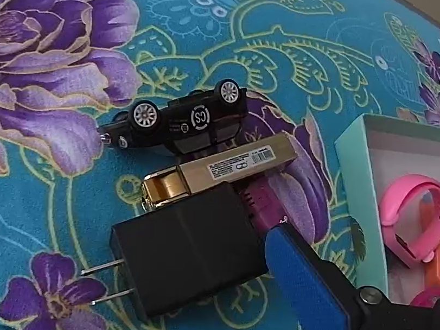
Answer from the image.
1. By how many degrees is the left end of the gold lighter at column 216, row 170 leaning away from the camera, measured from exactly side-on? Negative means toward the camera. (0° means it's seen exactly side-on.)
-28
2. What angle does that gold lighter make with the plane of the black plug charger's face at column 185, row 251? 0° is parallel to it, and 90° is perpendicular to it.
2 degrees
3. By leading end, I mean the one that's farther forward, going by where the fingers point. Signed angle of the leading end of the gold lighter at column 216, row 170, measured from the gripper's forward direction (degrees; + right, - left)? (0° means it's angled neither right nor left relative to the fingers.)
74
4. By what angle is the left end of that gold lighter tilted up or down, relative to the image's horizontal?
down by 18 degrees
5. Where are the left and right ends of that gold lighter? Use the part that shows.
column 139, row 193 and column 292, row 144
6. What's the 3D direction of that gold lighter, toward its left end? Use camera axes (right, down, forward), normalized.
[-0.85, 0.27, -0.45]
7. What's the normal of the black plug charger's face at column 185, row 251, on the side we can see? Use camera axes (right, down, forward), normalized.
[0.28, -0.45, -0.85]
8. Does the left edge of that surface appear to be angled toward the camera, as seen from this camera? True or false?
true
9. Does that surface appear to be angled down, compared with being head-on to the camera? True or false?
false
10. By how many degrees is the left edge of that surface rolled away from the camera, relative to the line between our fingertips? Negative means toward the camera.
-1
